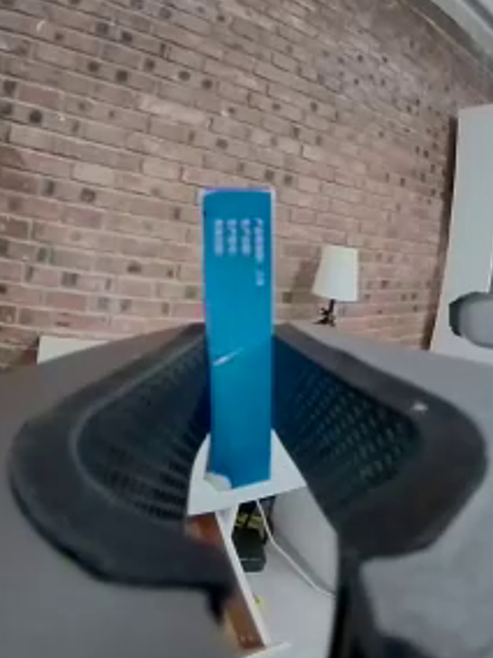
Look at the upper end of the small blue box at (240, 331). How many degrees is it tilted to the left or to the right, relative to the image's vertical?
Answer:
to the left by 2°
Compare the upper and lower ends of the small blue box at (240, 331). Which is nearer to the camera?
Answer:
the upper end
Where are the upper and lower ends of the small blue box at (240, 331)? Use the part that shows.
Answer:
(235, 190) and (245, 487)
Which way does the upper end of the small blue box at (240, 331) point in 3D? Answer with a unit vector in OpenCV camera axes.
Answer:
x=-0.03, y=-0.94, z=-0.34
